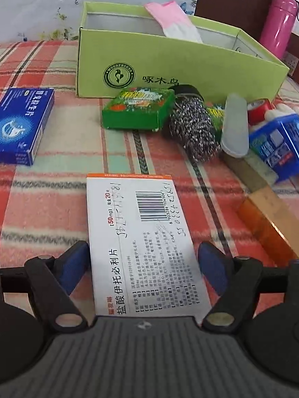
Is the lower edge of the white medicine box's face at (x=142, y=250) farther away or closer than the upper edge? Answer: closer
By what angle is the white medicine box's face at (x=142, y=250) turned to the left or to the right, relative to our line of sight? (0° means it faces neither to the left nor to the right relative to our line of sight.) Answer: to the right by 8°
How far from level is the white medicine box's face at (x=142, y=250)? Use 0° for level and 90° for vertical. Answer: 3°
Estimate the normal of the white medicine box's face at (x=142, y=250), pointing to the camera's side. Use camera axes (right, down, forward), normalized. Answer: x=0.15, y=-0.60, z=-0.79
